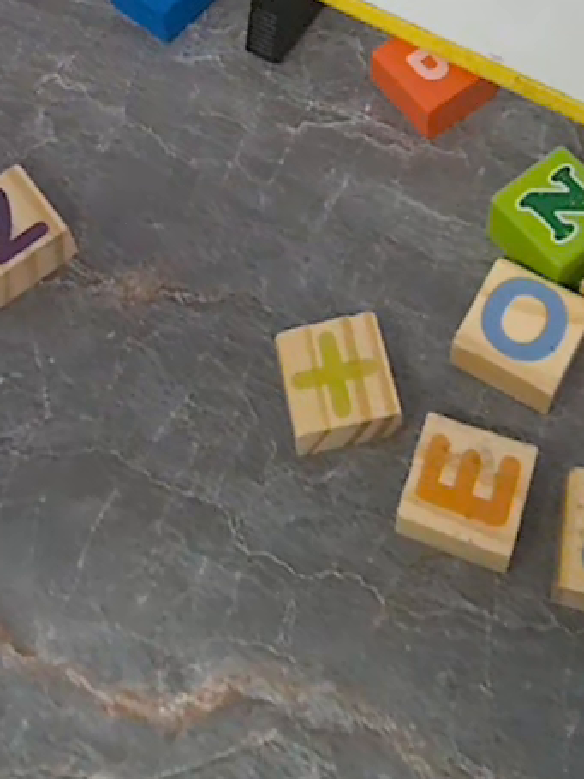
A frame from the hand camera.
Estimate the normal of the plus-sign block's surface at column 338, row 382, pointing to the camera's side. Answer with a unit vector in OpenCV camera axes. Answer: (-0.04, -0.39, -0.92)
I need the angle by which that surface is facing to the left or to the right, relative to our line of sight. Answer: 0 degrees
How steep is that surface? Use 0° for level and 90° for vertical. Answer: 2 degrees
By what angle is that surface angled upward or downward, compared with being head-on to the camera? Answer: upward by 23 degrees
